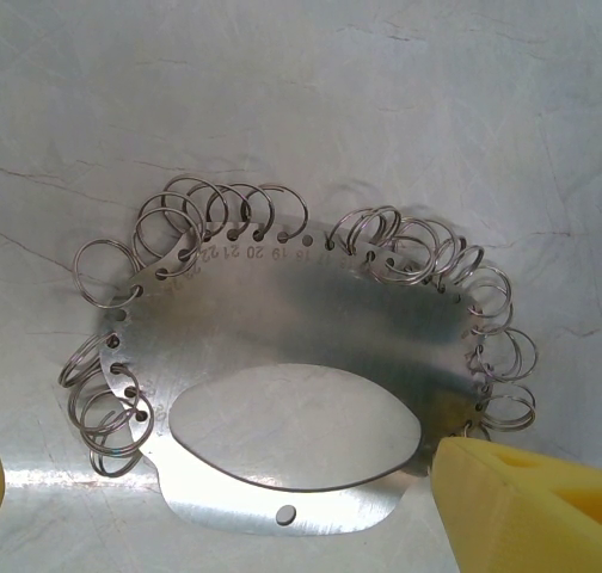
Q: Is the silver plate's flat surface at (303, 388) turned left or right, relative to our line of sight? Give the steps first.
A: Normal (right, down, forward): x=0.49, y=0.10, z=-0.87
Result: right
